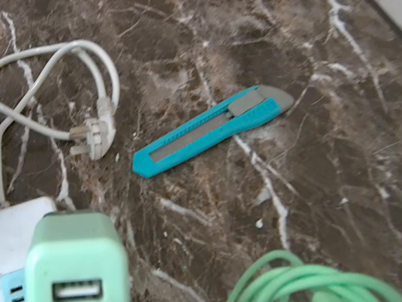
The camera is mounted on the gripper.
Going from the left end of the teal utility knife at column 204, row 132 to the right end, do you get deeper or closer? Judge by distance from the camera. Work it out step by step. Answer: Ends: right column 287, row 88; left column 133, row 170
Axis, left to right (right, down, forward): [0.79, -0.43, 0.44]
Result: Deeper.
